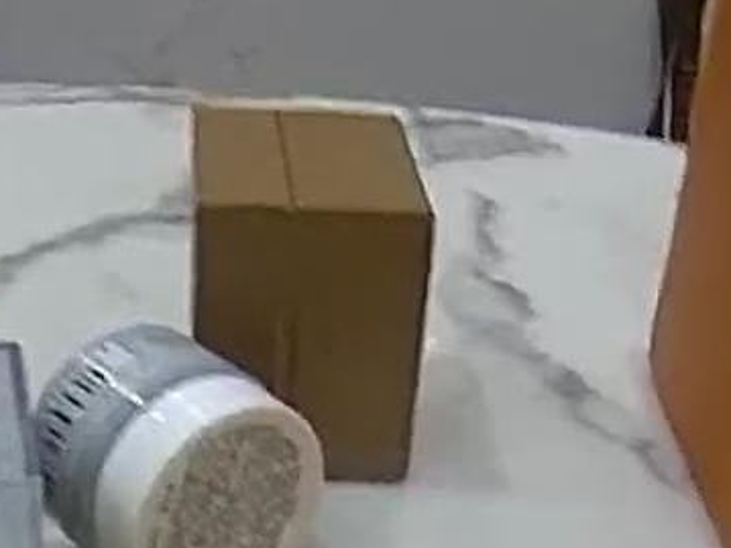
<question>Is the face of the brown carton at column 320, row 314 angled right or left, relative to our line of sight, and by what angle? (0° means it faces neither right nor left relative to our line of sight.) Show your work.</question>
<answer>Normal (right, down, forward): x=0.12, y=0.39, z=-0.91
Result: 6 deg right.</answer>
